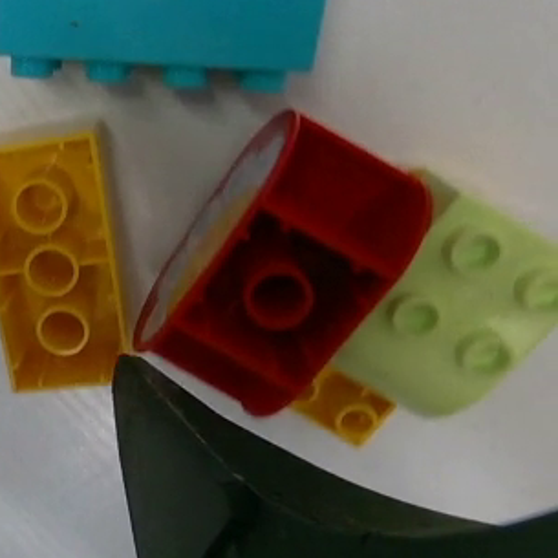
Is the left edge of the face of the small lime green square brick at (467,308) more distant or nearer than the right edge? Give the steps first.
Normal (right, down, forward): x=0.15, y=0.35, z=-0.93
Result: nearer
